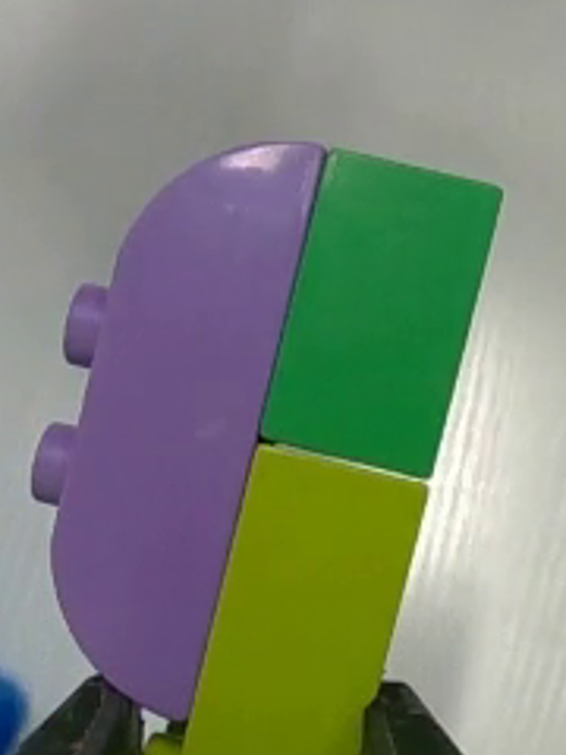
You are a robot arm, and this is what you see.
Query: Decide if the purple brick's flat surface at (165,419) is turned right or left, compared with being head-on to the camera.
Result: left
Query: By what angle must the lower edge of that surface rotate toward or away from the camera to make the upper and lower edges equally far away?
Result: turn it away from the camera by 3 deg
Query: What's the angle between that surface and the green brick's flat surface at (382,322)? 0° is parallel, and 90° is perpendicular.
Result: 5 deg
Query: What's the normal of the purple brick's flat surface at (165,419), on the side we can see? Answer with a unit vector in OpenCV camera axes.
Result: x=-0.07, y=-0.08, z=-0.99
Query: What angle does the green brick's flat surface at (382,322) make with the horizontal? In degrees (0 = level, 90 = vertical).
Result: 15 deg
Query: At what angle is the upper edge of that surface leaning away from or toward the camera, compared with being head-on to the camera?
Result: away by 6 deg
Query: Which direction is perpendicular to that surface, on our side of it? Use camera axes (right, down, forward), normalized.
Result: x=0.01, y=-0.06, z=-1.00
